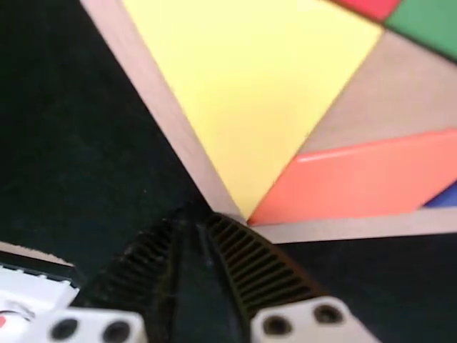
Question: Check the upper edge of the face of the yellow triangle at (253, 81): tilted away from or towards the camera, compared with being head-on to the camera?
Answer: Towards the camera.

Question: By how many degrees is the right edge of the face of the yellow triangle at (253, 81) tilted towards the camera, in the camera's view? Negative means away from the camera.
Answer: 8

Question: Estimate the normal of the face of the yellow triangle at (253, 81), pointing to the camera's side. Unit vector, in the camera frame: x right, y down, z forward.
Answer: (-0.19, 0.63, -0.76)

